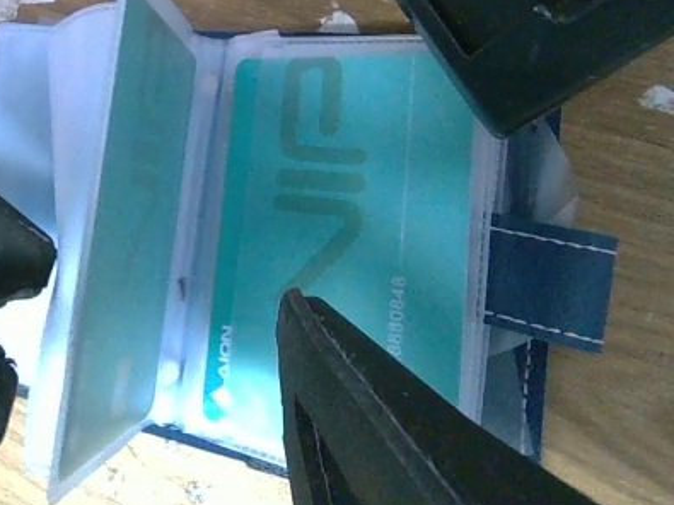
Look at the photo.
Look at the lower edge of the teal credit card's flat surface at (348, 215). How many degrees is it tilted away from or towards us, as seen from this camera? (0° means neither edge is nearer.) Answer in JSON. {"direction": "towards", "degrees": 5}
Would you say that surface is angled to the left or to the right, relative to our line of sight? Left
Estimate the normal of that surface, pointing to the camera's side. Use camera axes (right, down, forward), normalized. x=-0.27, y=-0.03, z=-0.96
